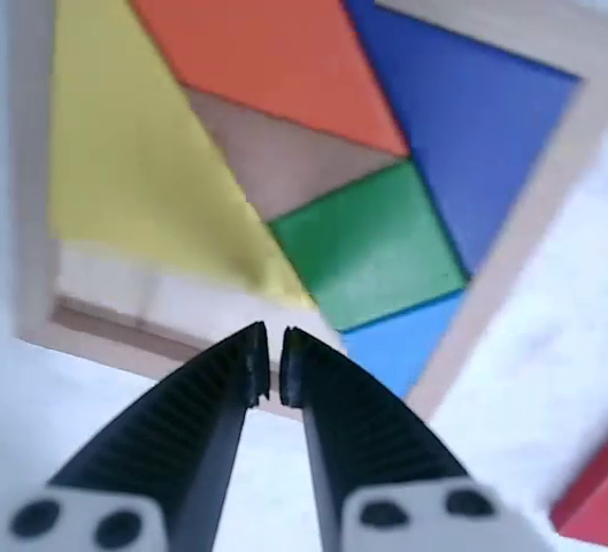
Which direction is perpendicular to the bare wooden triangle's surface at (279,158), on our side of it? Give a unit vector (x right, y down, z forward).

x=-0.08, y=0.50, z=-0.86

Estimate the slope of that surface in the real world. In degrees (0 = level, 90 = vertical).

1°

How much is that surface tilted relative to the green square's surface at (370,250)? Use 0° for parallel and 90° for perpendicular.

0°

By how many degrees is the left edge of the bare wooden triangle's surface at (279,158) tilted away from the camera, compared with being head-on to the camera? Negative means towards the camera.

7

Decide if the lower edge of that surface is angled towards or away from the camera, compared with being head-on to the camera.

away

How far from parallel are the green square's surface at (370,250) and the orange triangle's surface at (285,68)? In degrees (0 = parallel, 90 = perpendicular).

2°

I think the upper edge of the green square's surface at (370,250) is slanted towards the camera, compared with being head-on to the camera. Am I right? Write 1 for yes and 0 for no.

1

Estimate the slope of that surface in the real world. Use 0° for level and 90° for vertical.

1°

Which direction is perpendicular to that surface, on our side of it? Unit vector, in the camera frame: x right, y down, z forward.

x=-0.09, y=0.50, z=-0.86

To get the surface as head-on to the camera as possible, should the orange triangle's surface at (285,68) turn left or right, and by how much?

turn it 7° right

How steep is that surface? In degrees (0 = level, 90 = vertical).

3°

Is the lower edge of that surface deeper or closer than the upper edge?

deeper

